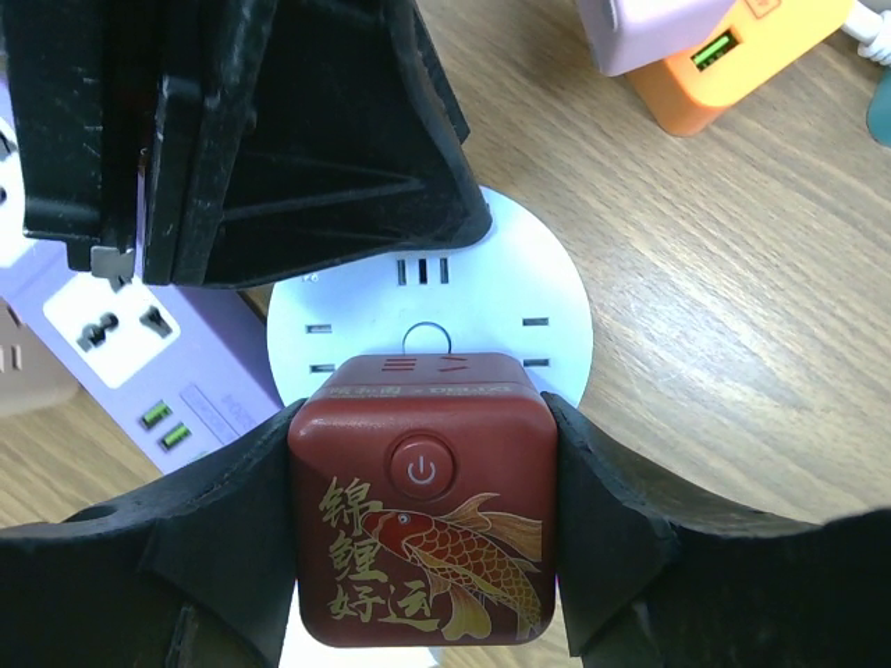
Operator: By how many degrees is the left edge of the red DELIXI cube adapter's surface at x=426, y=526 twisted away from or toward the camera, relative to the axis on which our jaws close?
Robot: 0 degrees
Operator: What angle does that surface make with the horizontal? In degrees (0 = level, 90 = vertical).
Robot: 9 degrees
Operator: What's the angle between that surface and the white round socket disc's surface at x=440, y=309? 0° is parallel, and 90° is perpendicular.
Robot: 7 degrees
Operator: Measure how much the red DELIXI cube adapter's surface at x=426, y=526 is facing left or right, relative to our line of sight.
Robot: 2 degrees left
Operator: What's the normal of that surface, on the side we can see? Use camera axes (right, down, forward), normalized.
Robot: [-0.01, 0.06, -1.00]
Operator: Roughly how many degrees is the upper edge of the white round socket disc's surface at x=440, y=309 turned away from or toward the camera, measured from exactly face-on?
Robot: 8 degrees toward the camera
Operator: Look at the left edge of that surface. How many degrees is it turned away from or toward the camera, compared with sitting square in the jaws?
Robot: 3 degrees away from the camera
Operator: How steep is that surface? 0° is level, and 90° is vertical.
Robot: 5 degrees
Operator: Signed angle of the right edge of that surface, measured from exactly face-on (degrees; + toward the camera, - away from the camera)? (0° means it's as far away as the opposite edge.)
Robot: 4
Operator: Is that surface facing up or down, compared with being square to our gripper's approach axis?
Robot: up
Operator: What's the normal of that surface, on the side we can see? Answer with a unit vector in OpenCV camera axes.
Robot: [-0.07, 0.18, -0.98]
